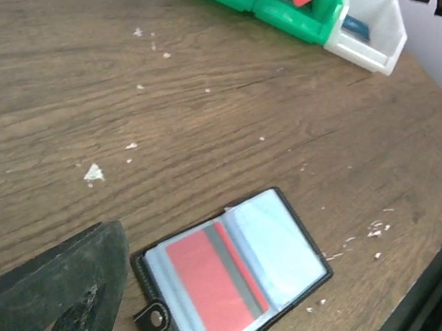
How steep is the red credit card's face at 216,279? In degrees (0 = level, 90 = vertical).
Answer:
1°
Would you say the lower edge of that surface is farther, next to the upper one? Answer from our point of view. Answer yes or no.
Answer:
no
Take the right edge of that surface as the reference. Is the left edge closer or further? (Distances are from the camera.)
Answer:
closer
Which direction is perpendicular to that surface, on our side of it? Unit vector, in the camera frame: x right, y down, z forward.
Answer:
x=0.32, y=-0.50, z=-0.81
